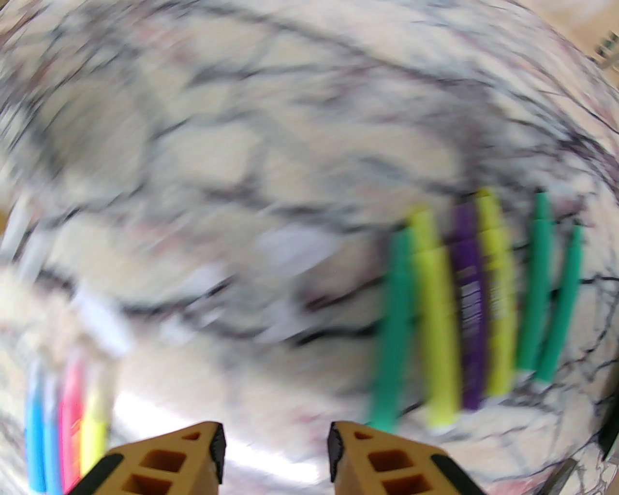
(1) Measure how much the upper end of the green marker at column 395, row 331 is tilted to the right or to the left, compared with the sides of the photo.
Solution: right by 6 degrees
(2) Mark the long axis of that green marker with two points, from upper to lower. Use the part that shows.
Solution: column 402, row 228 and column 379, row 431
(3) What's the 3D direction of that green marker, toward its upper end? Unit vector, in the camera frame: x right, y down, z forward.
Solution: [0.09, -0.98, 0.16]
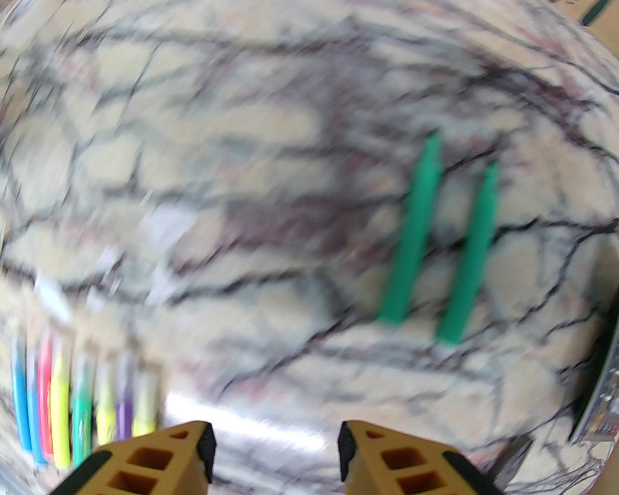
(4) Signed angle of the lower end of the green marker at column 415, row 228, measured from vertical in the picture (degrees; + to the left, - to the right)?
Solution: 14
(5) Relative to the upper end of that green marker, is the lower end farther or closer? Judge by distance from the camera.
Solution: closer
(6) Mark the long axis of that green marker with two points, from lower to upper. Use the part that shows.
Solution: column 387, row 323 and column 434, row 132
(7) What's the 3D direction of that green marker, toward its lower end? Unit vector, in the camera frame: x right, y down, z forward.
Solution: [-0.30, 0.95, -0.08]
